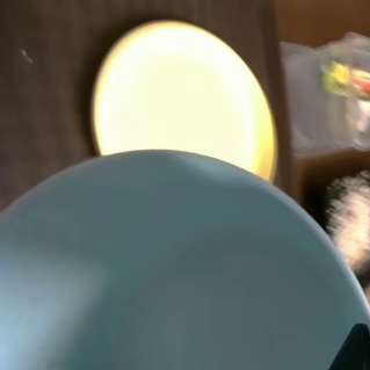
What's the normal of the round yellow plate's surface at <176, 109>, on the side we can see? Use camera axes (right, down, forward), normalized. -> (0.61, 0.01, -0.79)
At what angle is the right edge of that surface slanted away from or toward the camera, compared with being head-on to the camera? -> away by 38°
